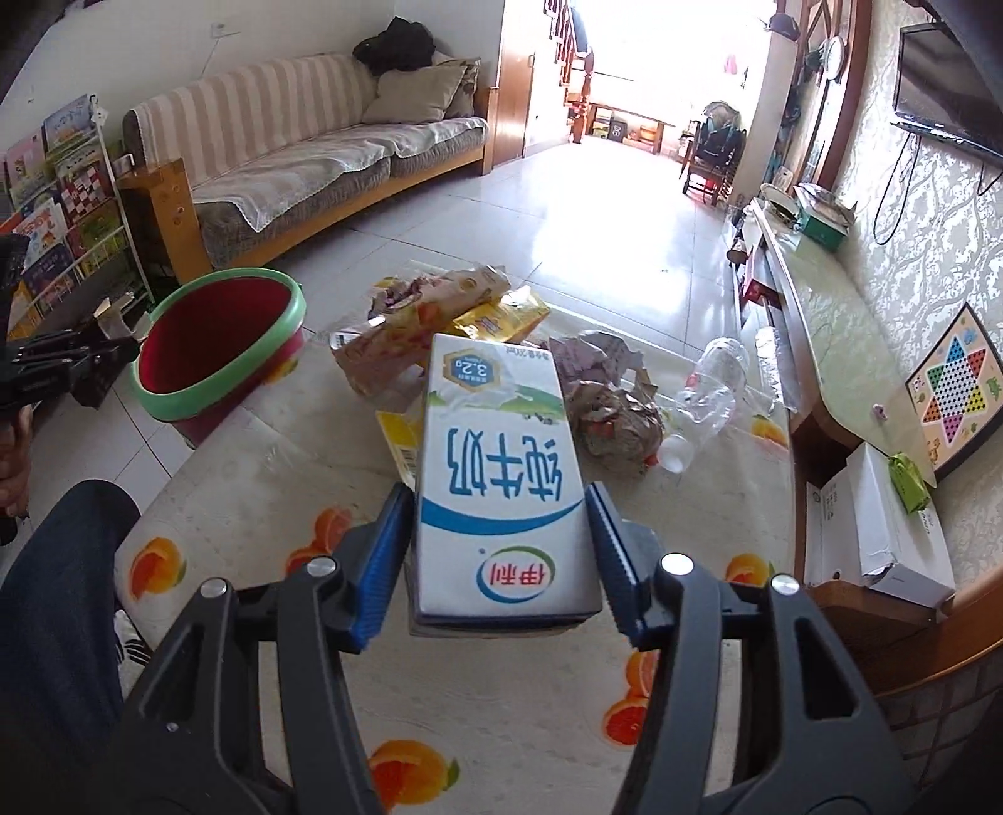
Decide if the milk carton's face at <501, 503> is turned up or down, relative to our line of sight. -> up
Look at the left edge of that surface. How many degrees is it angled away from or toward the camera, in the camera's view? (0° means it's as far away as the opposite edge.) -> 13° toward the camera
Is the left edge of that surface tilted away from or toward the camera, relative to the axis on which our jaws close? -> toward the camera
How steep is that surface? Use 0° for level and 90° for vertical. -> 6°
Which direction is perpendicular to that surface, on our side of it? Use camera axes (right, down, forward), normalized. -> [0.20, -0.62, -0.76]
